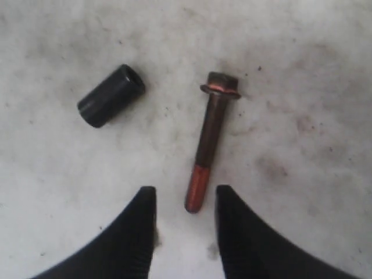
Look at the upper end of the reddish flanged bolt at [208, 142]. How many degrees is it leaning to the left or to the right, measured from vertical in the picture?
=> 14 degrees to the right
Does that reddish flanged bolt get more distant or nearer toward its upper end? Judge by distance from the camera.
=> Nearer
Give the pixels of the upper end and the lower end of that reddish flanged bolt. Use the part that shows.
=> [225, 74] and [191, 213]
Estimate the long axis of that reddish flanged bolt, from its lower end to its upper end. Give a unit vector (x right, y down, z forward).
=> [0.20, -0.92, -0.34]
